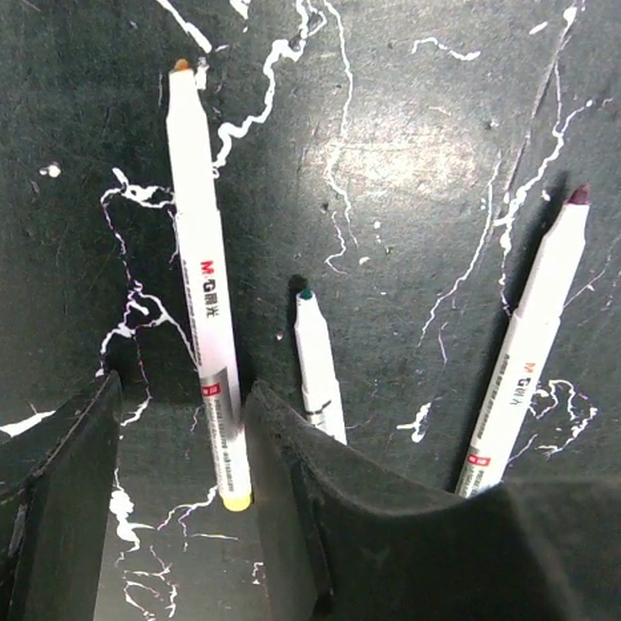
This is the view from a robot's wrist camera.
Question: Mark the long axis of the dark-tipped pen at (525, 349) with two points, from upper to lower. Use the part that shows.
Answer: (585, 186) and (470, 500)

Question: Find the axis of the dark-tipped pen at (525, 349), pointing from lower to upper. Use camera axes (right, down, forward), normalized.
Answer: (0.08, -0.86, -0.50)

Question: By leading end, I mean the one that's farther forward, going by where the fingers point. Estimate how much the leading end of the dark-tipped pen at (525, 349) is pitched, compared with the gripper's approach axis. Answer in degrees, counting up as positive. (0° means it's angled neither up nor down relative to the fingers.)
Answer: 72

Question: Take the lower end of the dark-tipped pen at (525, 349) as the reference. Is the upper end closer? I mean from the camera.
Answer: Yep

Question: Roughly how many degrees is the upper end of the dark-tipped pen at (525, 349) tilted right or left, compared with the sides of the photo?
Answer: Right by 20°

